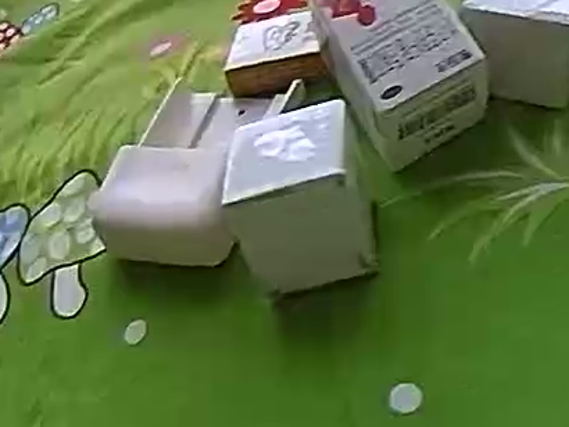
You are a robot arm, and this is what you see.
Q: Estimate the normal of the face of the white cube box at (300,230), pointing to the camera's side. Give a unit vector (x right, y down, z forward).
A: [-0.01, 0.70, -0.71]
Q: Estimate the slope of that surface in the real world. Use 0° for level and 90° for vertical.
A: 88 deg
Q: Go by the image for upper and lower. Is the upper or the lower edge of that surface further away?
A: lower
